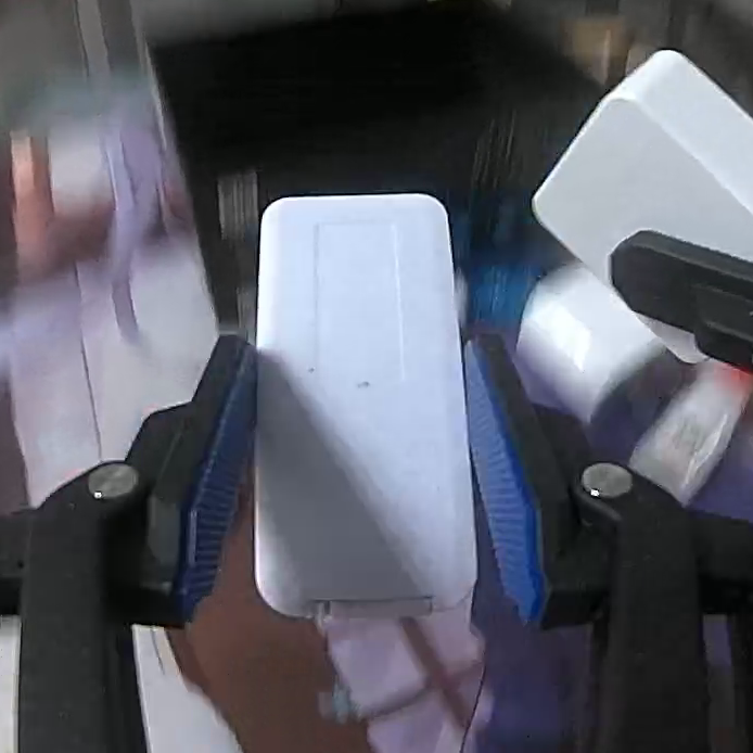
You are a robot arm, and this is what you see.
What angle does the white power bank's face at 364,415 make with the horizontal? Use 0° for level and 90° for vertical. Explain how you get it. Normal (right, down, forward): (0.03, -0.25, -0.97)
Up: (0.03, -0.56, -0.83)
Result: 20°
